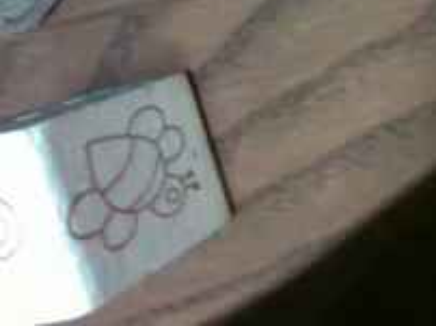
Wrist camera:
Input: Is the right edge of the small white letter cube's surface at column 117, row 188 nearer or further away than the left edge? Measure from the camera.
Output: Further away
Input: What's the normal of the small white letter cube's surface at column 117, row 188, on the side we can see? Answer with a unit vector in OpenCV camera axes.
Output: [0.68, -0.17, -0.71]
